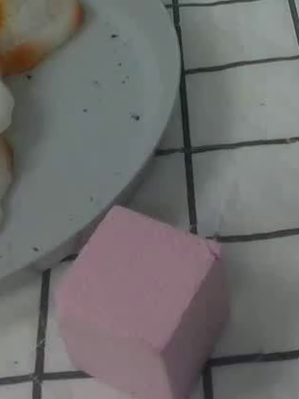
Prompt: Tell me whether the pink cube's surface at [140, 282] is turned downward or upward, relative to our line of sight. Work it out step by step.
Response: Normal (right, down, forward): [-0.17, -0.57, -0.80]
Result: upward

